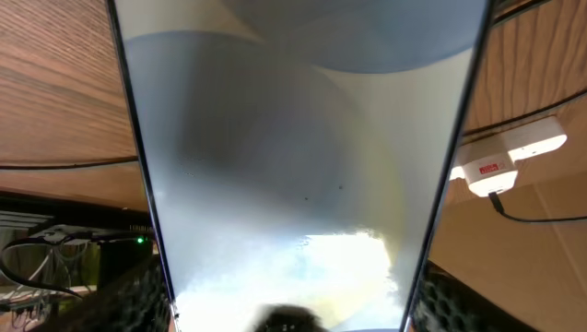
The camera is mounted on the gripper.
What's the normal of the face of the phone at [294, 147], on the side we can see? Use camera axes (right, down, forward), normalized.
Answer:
(-0.03, 0.44, -0.90)
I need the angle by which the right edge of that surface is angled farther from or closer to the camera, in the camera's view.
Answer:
2 degrees closer.
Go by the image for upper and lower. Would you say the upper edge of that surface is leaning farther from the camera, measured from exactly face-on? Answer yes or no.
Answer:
No.
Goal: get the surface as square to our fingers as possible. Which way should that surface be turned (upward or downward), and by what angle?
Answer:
0 degrees.
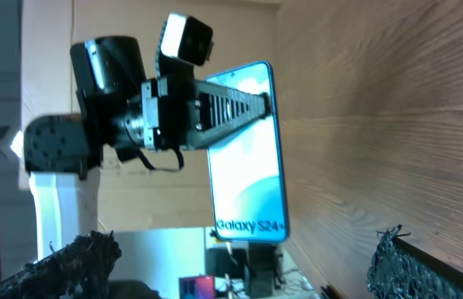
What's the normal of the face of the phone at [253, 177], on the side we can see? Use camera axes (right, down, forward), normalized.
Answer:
(-0.55, 0.01, -0.83)
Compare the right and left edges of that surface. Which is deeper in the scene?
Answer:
Left.
